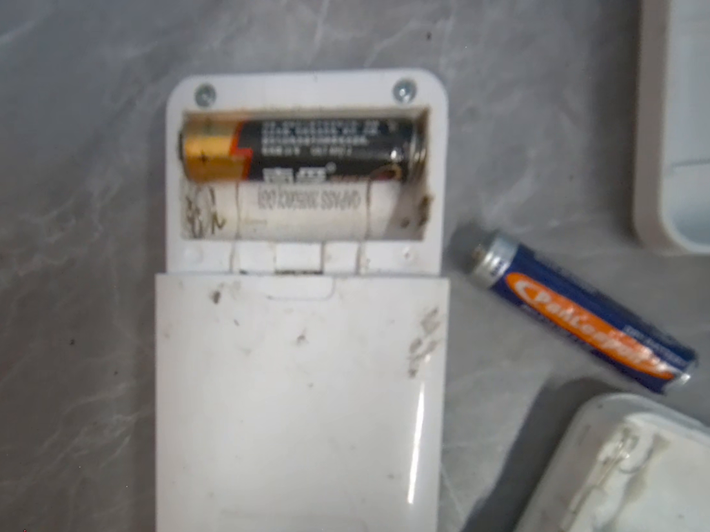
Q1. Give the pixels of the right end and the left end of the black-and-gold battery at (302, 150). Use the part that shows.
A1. (426, 149) and (179, 151)

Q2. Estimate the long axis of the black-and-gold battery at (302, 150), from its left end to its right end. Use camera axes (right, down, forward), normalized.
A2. x=1.00, y=0.02, z=0.07

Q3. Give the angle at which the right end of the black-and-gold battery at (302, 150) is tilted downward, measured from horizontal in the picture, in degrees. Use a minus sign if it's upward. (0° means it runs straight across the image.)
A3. 0

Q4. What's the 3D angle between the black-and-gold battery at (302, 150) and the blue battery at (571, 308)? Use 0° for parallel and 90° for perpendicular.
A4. 31 deg

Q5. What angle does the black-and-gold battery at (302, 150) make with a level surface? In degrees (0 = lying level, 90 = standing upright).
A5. 5 deg

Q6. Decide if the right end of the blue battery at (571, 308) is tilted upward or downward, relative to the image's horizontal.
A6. downward

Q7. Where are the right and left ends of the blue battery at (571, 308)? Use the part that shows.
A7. (686, 381) and (475, 247)

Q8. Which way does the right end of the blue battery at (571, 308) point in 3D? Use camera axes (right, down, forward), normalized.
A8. x=0.85, y=0.52, z=-0.05

